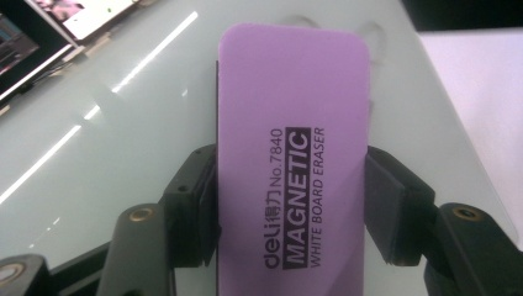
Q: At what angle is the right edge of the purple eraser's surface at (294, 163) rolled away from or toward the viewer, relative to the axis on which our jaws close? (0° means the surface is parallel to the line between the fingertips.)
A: Away from the viewer by 5°.
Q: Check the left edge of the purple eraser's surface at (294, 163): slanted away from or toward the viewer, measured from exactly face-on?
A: Toward the viewer.
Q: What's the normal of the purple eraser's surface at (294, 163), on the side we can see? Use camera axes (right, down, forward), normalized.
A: (0.09, -0.01, -1.00)
